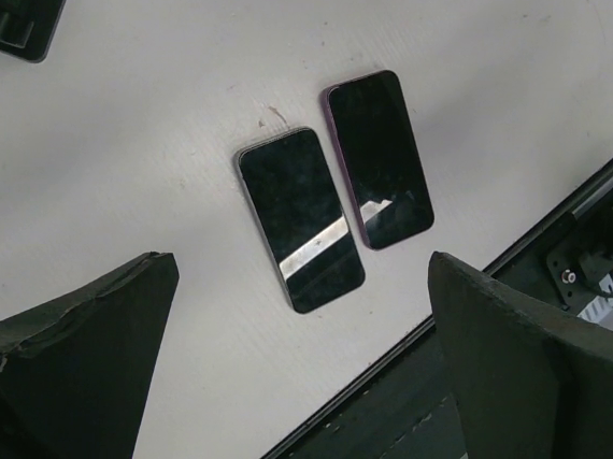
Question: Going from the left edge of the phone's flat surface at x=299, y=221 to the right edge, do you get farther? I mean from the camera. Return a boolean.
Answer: True

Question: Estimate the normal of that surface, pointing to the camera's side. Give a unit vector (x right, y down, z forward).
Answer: [0.31, 0.15, -0.94]

